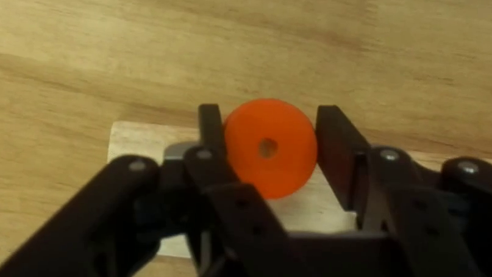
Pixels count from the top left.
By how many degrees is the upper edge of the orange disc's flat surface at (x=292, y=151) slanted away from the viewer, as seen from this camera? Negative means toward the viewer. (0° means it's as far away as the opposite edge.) 0
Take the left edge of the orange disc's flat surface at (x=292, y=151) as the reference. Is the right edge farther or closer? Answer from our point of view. farther
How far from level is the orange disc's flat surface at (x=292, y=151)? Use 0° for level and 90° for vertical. 1 degree
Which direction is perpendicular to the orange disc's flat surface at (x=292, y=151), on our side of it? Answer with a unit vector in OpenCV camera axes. (0.12, -0.03, -0.99)
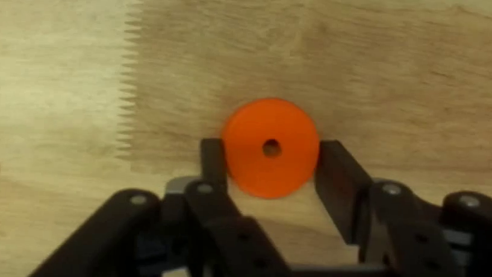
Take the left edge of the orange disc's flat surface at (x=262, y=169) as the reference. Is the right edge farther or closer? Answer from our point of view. farther
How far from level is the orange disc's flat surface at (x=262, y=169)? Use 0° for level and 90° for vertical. 4 degrees
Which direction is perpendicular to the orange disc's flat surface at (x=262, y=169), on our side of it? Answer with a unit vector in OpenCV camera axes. (0.13, 0.07, -0.99)
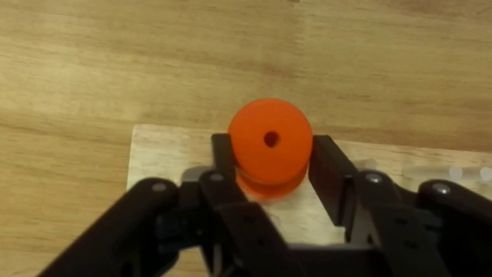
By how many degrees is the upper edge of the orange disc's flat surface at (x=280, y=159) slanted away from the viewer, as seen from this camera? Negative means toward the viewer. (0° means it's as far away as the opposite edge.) 3
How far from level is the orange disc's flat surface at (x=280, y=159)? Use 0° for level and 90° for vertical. 11 degrees
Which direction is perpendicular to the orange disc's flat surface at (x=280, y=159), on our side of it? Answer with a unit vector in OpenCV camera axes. (-0.01, -0.10, -1.00)
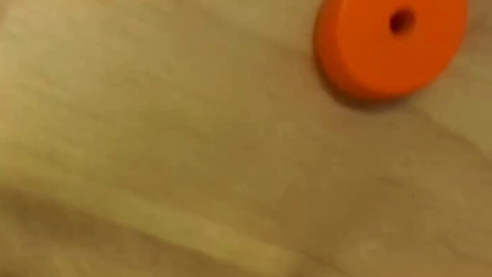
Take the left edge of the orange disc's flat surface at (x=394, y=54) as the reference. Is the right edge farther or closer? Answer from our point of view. farther
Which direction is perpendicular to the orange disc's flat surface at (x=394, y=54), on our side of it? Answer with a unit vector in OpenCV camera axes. (0.38, 0.02, -0.92)
